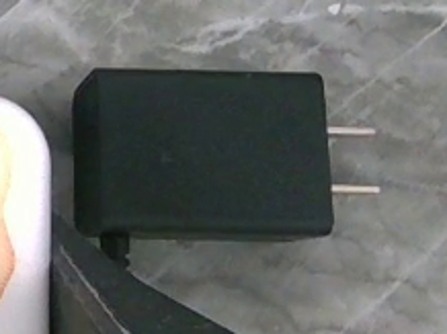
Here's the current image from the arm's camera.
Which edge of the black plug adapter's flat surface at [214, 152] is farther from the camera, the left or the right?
the right edge
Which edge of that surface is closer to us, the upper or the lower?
the lower edge
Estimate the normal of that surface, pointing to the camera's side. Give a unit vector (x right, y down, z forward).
x=0.34, y=-0.13, z=-0.93
